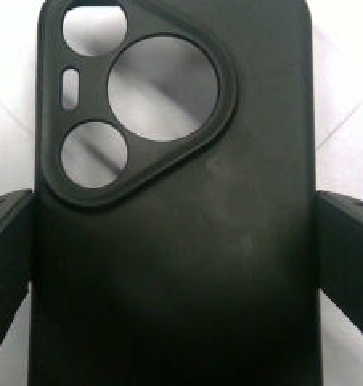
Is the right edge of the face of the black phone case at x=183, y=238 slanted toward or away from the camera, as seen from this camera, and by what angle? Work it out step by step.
Normal (right, down, forward): x=0.09, y=-0.04, z=-1.00
Result: 6° away from the camera.

